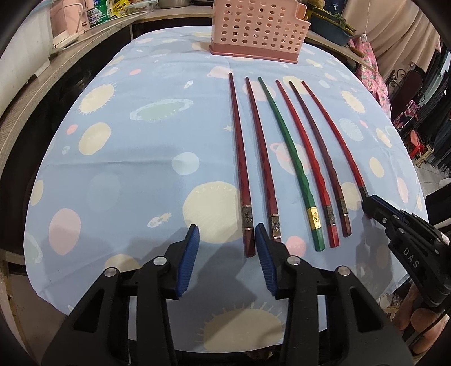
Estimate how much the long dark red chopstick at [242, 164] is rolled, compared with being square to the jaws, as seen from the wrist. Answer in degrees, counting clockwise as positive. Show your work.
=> Ends: upper [230, 72]; lower [250, 257]
Axis, lower to upper (right, down, forward): [-0.05, -0.91, 0.42]
Fingers: [-0.01, -0.27, 0.96]
Result: -4
